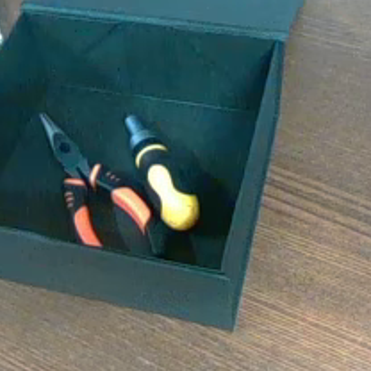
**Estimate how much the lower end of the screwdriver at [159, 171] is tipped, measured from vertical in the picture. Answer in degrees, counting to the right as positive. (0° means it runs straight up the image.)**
27

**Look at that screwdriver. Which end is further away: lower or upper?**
The upper end.

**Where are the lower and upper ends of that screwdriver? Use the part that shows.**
[188, 229] and [129, 114]

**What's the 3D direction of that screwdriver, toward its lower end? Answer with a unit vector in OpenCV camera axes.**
[0.39, 0.71, -0.59]

